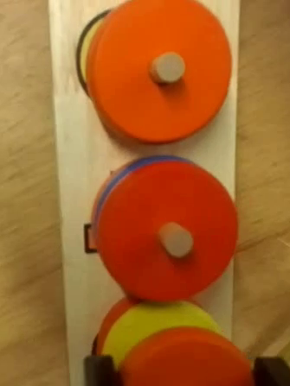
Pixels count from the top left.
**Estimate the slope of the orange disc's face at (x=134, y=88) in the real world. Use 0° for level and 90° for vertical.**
10 deg

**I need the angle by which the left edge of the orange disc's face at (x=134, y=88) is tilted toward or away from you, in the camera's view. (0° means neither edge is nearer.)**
7 deg toward

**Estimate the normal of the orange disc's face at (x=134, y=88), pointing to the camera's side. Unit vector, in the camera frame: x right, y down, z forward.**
[0.13, 0.21, -0.97]

